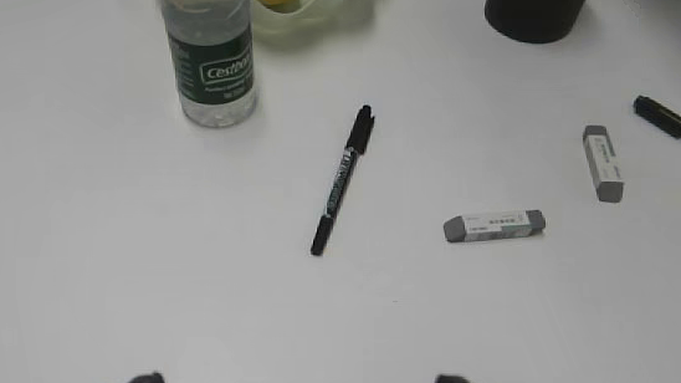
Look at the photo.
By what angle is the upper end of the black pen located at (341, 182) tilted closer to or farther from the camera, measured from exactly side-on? farther from the camera by 40 deg
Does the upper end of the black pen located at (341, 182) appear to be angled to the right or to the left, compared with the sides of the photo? to the right
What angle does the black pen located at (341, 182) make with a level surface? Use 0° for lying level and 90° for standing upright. 0 deg
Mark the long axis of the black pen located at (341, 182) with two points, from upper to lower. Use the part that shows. (370, 107) and (314, 255)
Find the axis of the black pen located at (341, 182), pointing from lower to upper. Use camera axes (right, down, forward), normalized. x=0.27, y=-0.73, z=0.62
